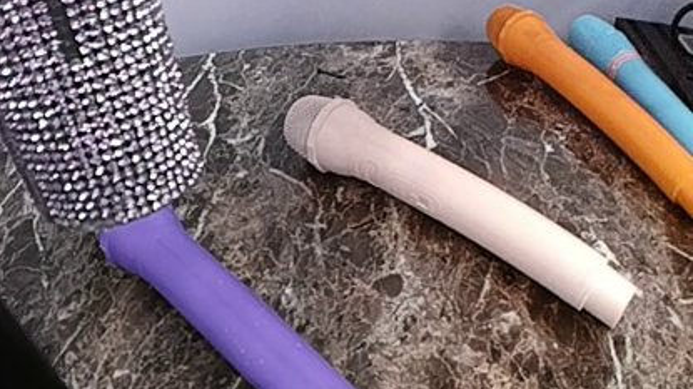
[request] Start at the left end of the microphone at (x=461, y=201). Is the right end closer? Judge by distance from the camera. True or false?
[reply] True
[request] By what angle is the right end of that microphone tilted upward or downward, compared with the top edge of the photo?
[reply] Down by 31 deg
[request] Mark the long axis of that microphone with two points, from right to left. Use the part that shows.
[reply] (x=624, y=310) and (x=288, y=112)
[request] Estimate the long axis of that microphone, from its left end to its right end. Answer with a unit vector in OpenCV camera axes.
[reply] x=0.77, y=0.43, z=-0.48
